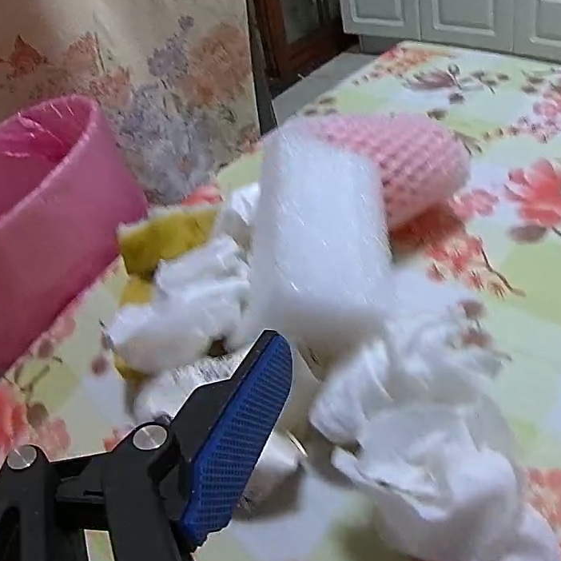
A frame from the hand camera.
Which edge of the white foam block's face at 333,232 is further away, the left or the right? the right edge
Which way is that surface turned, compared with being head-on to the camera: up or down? up
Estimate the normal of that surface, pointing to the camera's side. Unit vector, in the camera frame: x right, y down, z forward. x=0.32, y=-0.42, z=-0.85
